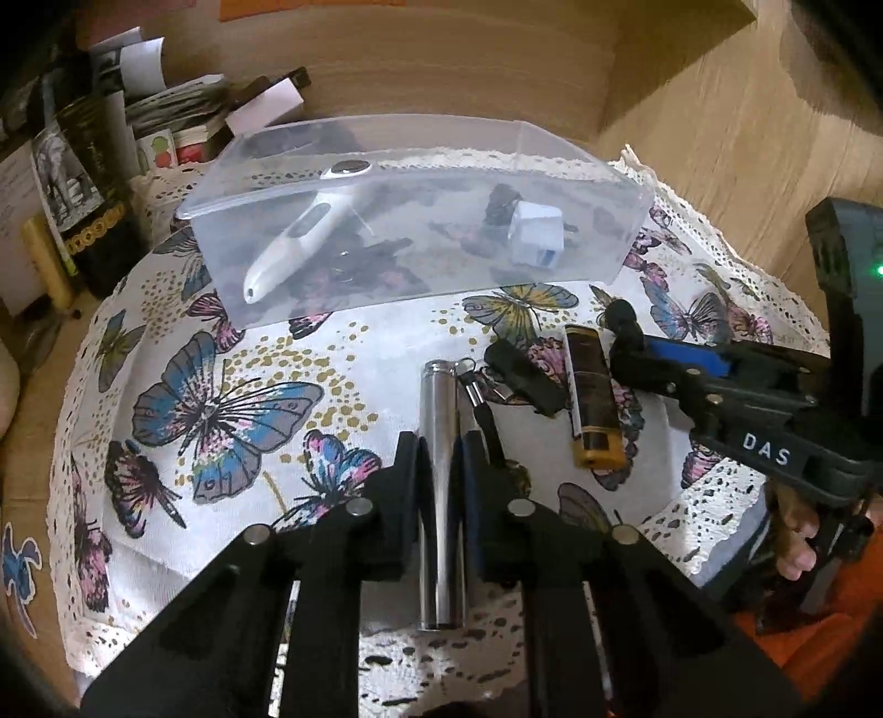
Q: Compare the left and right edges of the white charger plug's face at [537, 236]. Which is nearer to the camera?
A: Left
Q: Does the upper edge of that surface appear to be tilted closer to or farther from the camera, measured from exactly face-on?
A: Closer
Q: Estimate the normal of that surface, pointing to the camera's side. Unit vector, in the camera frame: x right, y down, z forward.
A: [0.32, 0.79, -0.53]
